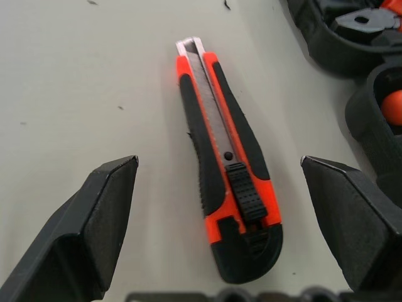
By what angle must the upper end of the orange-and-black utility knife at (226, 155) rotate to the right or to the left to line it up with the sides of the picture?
Turn it to the right by 16°.
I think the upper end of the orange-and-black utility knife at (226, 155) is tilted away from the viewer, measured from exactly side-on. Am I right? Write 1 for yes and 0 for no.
1
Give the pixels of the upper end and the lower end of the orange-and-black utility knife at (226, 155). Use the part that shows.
(191, 37) and (262, 278)
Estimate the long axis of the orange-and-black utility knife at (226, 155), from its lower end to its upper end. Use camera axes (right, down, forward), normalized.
(-0.22, -0.88, 0.43)
